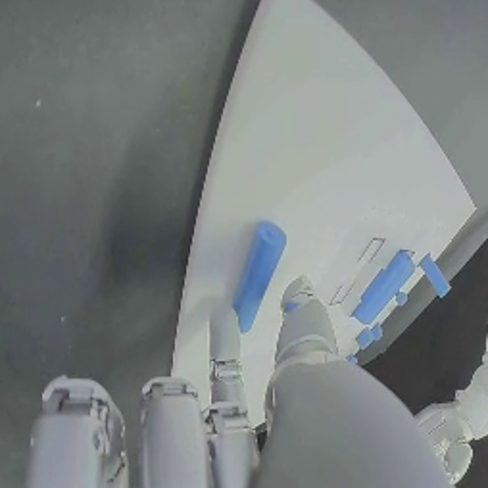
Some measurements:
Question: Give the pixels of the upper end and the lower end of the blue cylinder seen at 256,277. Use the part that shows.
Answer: 275,224 and 238,329

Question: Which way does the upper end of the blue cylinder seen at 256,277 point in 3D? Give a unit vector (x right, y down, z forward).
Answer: x=0.29, y=-0.79, z=-0.54

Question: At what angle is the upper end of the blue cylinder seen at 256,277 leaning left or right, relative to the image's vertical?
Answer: 20 degrees right

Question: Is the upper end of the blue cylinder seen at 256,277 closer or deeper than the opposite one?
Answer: Closer

